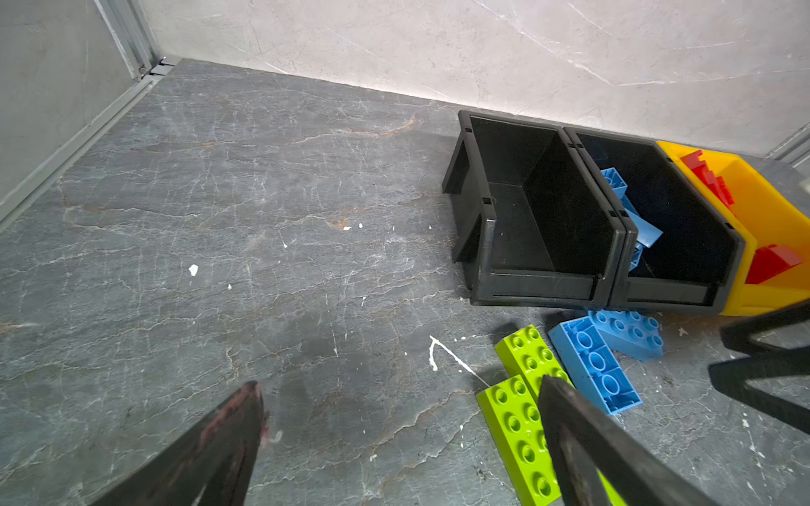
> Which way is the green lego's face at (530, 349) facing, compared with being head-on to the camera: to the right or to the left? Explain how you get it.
Normal (right, down, forward): (0.16, -0.62, -0.77)
Result: Right
